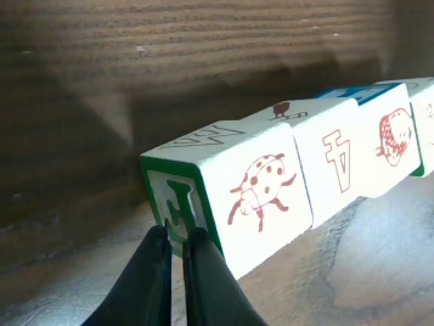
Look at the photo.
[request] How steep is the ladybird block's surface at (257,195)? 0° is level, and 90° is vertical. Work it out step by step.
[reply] Normal (right, down, forward): [0.59, 0.05, -0.80]
Up: [0.62, 0.08, -0.78]
Result: 3°
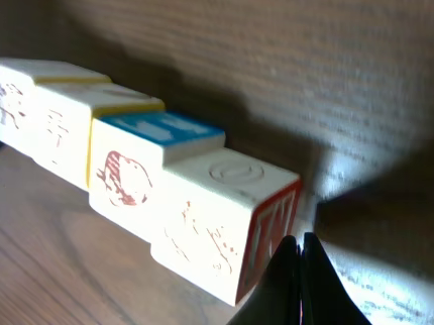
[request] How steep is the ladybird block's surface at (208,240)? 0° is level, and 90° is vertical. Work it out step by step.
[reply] Normal (right, down, forward): [-0.60, 0.15, -0.79]
Up: [-0.63, 0.20, -0.75]
Result: 4°
